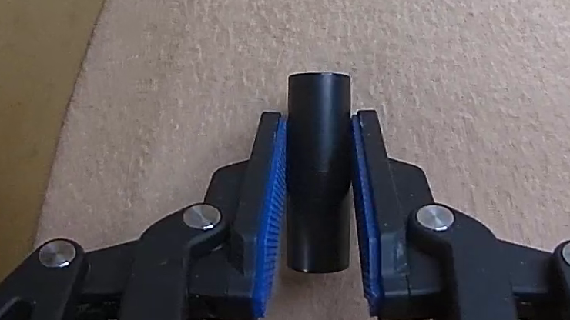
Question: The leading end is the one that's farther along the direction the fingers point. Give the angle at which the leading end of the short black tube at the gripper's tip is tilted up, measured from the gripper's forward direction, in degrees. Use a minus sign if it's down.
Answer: 60

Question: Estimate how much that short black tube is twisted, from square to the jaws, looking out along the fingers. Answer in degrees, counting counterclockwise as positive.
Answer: -1

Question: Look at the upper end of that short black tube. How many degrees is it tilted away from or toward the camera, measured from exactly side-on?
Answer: toward the camera by 6 deg

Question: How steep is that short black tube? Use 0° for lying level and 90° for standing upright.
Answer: 5 deg

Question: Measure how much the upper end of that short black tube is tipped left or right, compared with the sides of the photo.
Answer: right by 1 deg

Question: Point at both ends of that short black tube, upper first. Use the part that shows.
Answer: (321, 72) and (316, 274)

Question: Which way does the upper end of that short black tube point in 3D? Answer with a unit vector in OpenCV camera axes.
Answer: x=0.03, y=-1.00, z=-0.07

